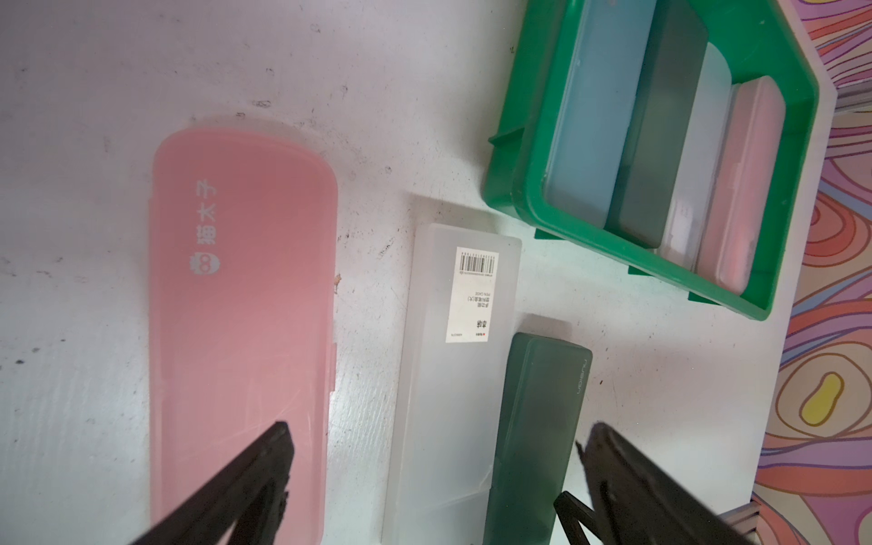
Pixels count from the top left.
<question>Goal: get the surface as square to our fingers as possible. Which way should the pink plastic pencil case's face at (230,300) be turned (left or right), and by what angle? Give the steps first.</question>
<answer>Normal (right, down, forward): [0.51, 0.17, -0.84]
Fingers: [0.00, -0.46, 0.89]
Result: turn it left by 32 deg</answer>
